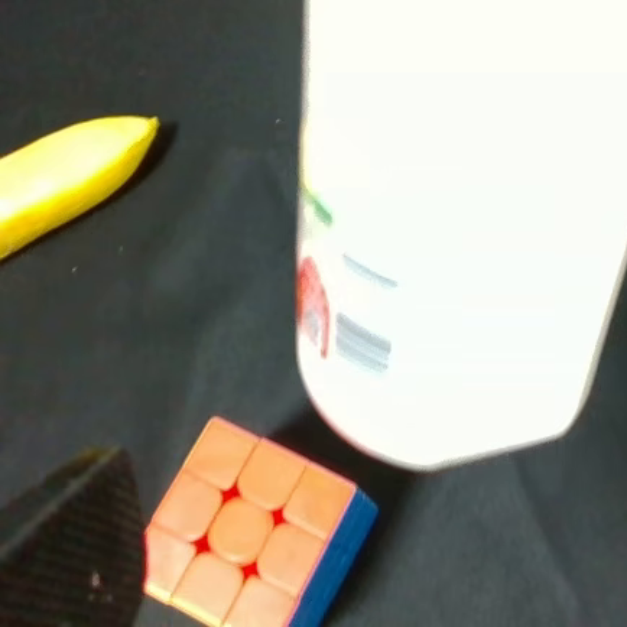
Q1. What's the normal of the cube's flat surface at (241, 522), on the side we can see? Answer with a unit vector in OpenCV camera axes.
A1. x=-0.21, y=-0.35, z=-0.91

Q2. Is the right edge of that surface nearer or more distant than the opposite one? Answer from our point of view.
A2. nearer

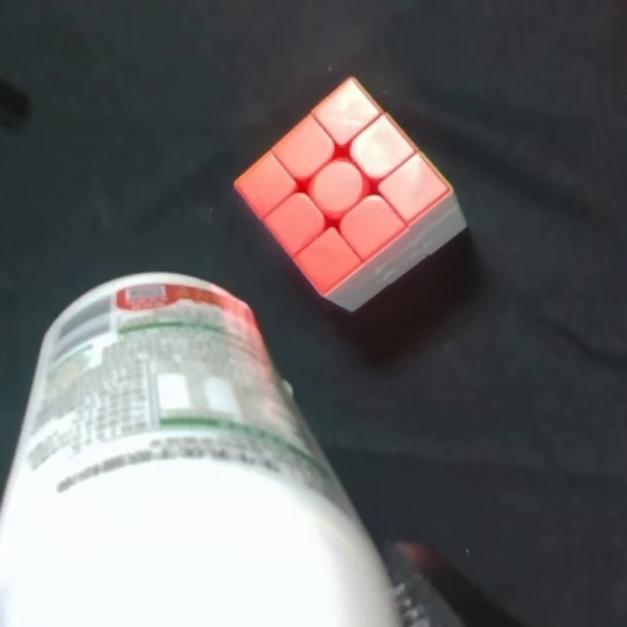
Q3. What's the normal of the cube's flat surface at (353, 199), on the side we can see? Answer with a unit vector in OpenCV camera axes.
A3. x=-0.22, y=-0.10, z=-0.97

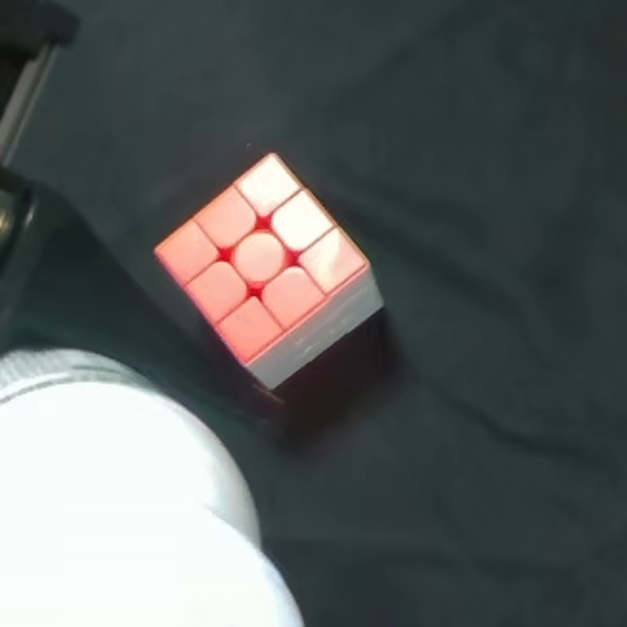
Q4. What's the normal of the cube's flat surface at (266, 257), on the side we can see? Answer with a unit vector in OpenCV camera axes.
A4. x=-0.13, y=-0.21, z=-0.97

